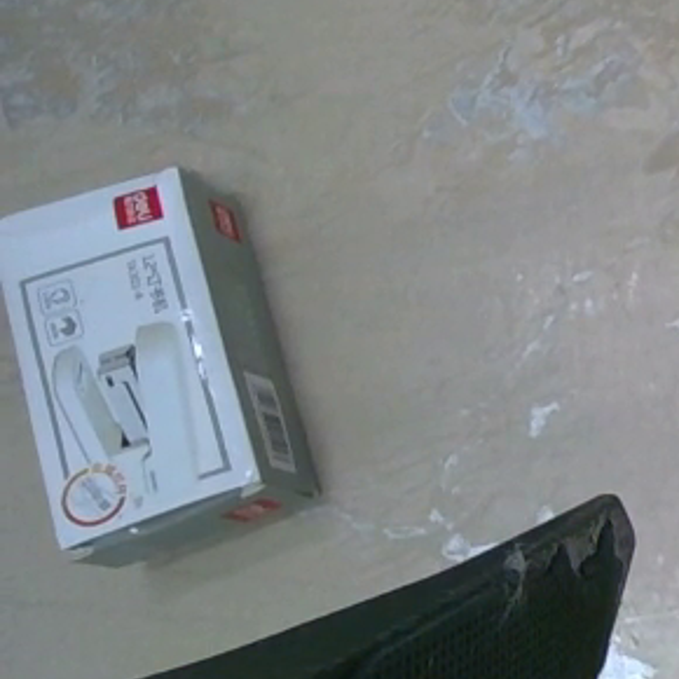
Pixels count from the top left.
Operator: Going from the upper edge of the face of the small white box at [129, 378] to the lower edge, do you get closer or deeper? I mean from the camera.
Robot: closer
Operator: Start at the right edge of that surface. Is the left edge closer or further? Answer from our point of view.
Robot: further
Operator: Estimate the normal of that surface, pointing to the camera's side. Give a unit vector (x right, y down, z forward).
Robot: x=-0.43, y=-0.26, z=-0.86
